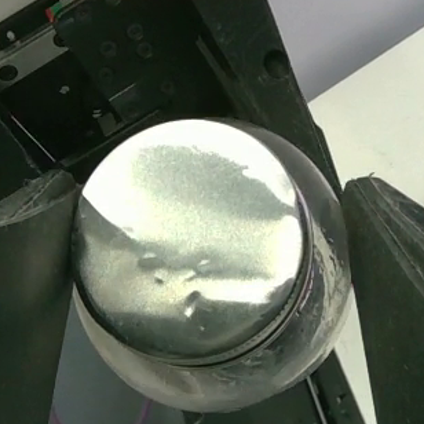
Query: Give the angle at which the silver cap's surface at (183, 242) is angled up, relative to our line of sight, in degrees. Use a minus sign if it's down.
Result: 11
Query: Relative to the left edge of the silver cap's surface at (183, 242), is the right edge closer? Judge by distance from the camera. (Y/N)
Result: Y
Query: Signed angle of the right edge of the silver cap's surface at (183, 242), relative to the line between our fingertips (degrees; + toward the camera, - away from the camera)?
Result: 10
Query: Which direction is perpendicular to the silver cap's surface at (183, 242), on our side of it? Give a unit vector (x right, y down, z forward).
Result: [-0.19, -0.24, -0.95]
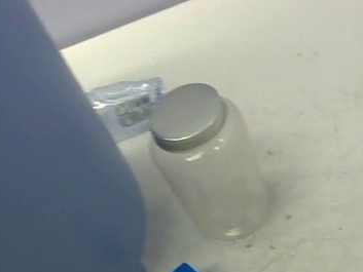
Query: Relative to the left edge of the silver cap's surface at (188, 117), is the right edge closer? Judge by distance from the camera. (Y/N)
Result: Y
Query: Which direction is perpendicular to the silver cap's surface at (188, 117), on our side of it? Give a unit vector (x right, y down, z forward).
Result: [-0.36, -0.62, -0.70]
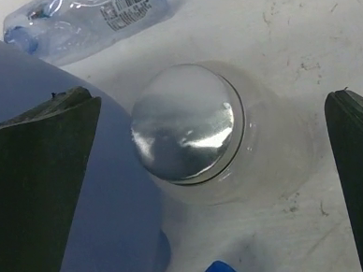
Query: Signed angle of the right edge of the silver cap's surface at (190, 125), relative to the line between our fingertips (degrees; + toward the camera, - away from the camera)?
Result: 23
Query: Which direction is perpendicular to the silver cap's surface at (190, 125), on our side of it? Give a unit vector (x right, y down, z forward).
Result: [-0.46, -0.12, -0.88]
